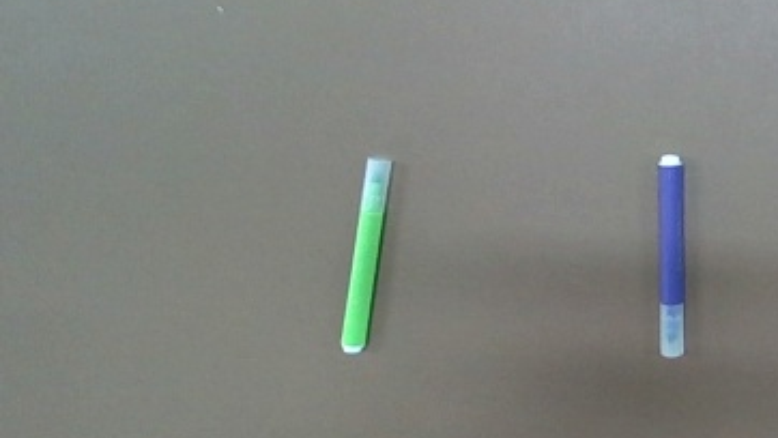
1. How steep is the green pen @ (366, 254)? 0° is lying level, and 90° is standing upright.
1 degree
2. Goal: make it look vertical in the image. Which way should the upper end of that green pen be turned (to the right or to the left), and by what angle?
Turn it 8 degrees left
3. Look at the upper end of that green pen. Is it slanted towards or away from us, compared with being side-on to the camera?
Towards
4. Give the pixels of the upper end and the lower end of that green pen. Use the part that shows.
(380, 158) and (352, 353)
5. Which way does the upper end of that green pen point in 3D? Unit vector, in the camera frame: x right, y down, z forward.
(0.13, -0.97, -0.18)
